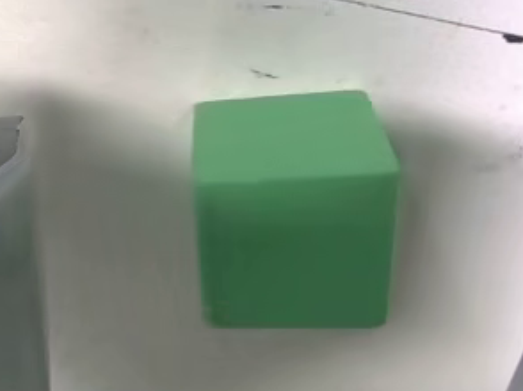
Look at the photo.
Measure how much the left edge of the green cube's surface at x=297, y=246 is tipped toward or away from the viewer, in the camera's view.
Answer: 6 degrees toward
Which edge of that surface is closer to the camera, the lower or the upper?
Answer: Upper
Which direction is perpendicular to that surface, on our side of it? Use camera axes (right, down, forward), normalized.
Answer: x=0.06, y=0.50, z=-0.86
